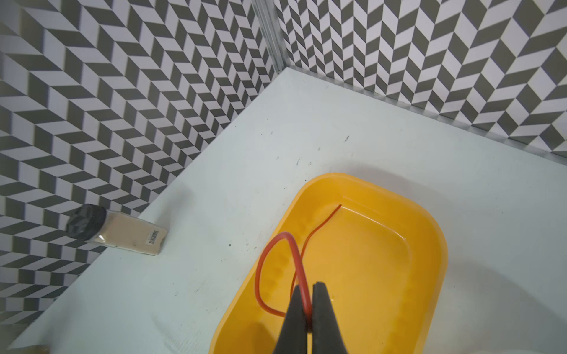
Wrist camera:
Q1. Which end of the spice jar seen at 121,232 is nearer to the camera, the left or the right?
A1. The left end.

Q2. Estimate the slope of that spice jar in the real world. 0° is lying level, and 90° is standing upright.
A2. 82°.

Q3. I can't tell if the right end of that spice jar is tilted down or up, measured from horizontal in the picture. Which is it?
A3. Down.

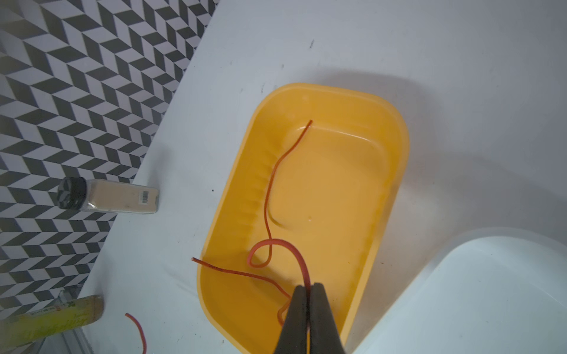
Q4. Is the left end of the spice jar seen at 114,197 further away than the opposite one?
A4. No.

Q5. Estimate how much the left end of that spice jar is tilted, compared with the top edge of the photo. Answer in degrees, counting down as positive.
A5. -7

